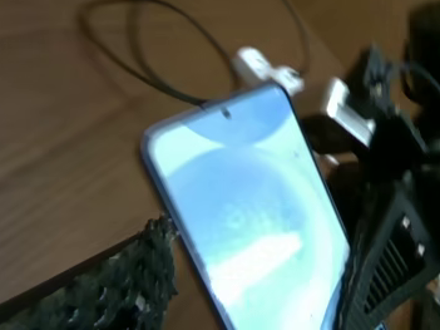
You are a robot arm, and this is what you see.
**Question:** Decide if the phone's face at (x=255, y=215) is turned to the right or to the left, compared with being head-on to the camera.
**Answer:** To the right.

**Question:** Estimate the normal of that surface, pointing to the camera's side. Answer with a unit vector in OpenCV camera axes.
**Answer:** [0.47, -0.06, -0.88]

